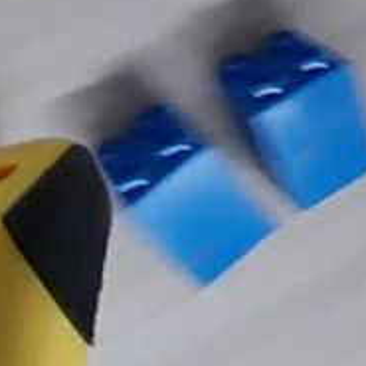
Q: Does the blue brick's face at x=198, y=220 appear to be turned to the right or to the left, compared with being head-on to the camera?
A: To the right.
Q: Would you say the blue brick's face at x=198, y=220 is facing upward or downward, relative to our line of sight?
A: Downward.
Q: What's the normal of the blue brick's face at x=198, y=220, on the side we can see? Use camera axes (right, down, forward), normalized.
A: x=0.38, y=0.45, z=-0.81
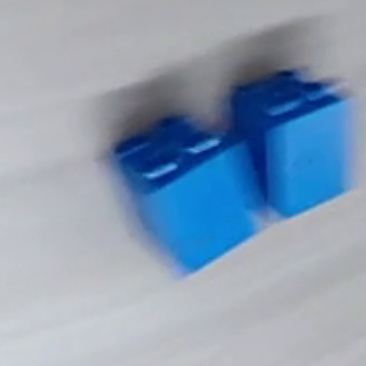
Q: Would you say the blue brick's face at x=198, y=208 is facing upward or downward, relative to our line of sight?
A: Downward.
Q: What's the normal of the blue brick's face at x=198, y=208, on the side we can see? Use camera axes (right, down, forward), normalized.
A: x=0.52, y=0.40, z=-0.75
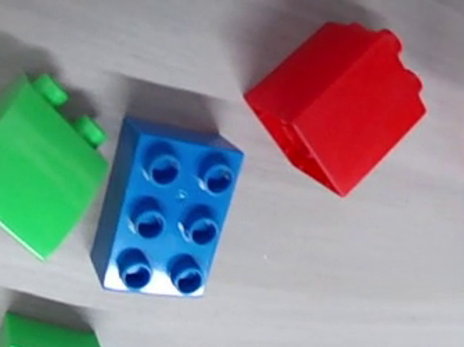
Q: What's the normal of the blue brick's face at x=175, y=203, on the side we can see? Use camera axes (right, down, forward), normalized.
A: x=0.39, y=0.30, z=-0.87
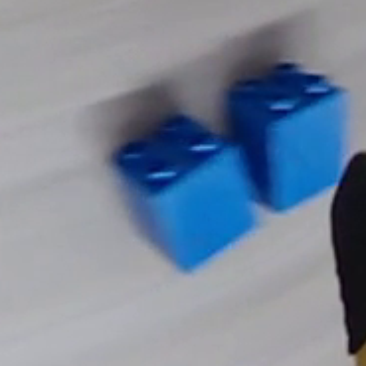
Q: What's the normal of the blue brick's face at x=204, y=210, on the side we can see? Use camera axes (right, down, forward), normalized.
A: x=0.53, y=0.42, z=-0.74
